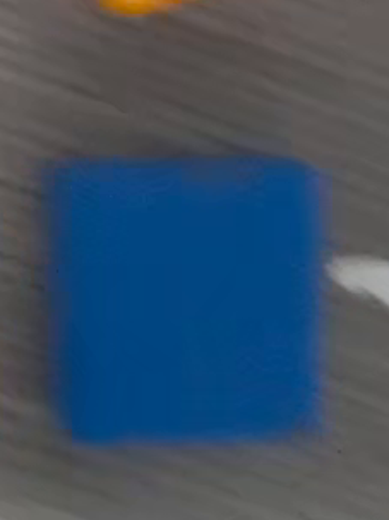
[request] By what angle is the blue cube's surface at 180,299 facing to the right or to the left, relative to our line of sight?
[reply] right by 17°
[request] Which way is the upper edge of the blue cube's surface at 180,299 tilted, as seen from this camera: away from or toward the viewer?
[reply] toward
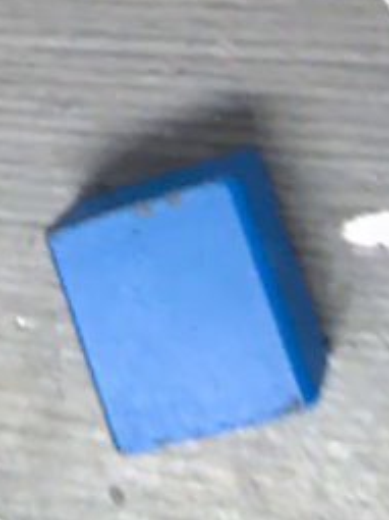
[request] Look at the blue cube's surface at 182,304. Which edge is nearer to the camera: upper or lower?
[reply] upper
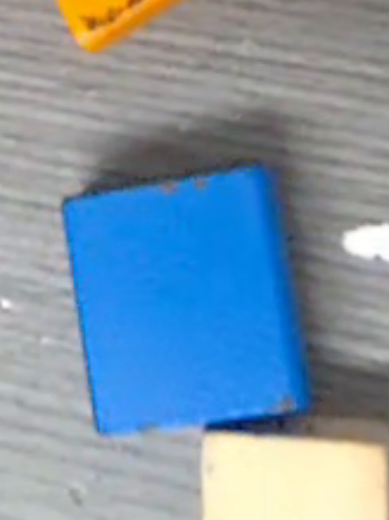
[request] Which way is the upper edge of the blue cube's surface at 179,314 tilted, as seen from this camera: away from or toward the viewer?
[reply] toward
